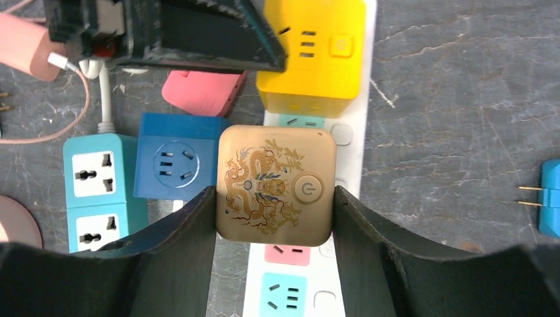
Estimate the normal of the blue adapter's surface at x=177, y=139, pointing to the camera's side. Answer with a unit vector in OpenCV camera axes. x=-0.04, y=-0.05, z=-1.00
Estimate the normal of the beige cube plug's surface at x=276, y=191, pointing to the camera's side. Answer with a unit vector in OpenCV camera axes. x=-0.05, y=-0.03, z=-1.00
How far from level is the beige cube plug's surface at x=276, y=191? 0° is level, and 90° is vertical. 1 degree
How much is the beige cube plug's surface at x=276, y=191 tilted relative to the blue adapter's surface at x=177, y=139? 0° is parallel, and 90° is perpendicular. 1 degree
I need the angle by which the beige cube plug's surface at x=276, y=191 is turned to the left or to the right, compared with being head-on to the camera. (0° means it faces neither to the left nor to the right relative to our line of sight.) to the left by 3 degrees
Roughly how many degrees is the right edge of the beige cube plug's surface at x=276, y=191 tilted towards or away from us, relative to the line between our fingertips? towards us by 3 degrees
